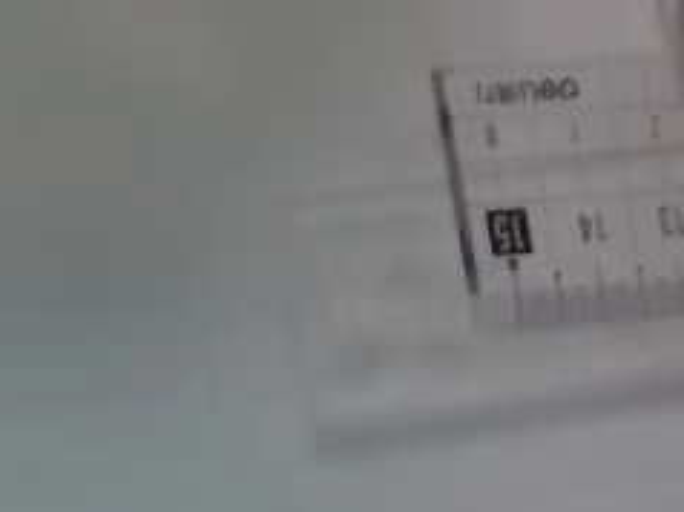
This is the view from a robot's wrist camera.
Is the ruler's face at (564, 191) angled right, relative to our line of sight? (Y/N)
Y

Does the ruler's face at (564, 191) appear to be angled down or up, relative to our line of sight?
up

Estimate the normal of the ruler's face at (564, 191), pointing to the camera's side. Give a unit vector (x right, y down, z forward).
x=0.43, y=-0.34, z=-0.84

